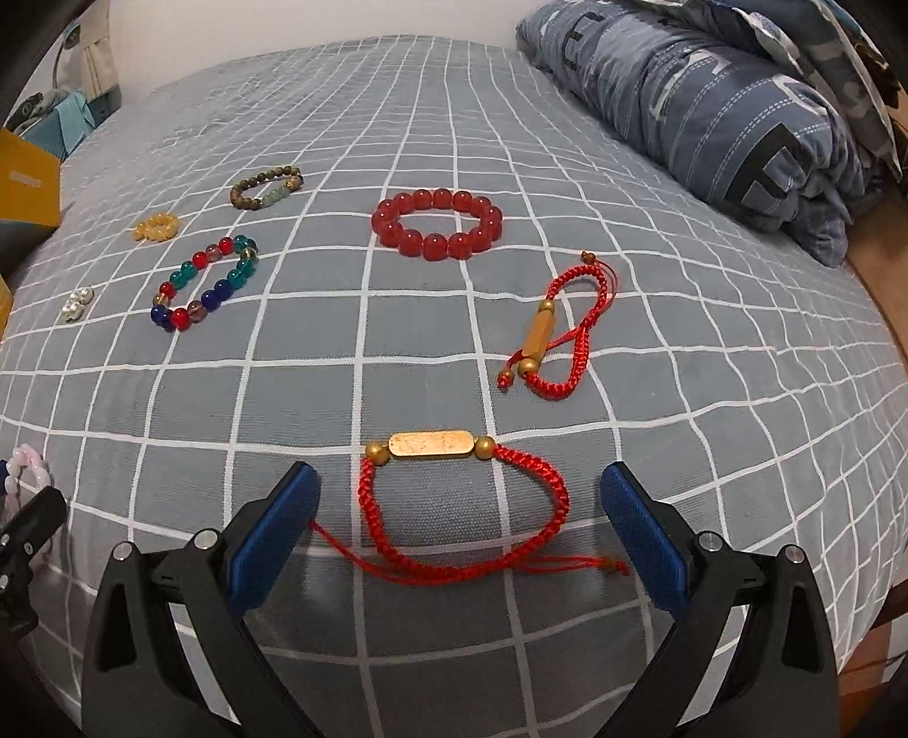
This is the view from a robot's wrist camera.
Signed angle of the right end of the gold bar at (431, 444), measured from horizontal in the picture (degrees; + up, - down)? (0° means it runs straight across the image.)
1
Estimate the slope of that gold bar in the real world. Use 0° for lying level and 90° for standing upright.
1 deg
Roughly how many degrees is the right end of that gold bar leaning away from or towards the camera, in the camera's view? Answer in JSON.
{"direction": "away", "degrees": 3}
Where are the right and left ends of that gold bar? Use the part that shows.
(474, 443) and (387, 445)
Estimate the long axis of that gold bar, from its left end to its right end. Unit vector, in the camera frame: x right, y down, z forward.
[0.99, -0.01, 0.12]
